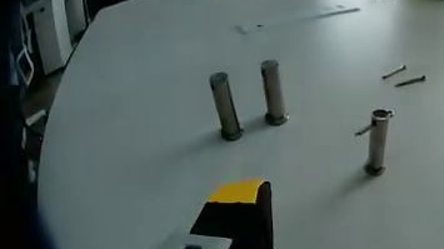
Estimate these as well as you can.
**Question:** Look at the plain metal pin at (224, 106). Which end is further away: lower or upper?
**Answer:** the lower end

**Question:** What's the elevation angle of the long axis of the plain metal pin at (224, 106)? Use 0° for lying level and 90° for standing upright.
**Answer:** 88 degrees

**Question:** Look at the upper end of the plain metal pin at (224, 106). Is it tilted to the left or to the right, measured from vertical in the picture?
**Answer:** to the left

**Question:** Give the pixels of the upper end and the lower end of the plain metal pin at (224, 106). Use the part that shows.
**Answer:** (217, 73) and (234, 140)

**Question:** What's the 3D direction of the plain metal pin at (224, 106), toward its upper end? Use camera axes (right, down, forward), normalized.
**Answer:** x=-0.24, y=-0.76, z=-0.60

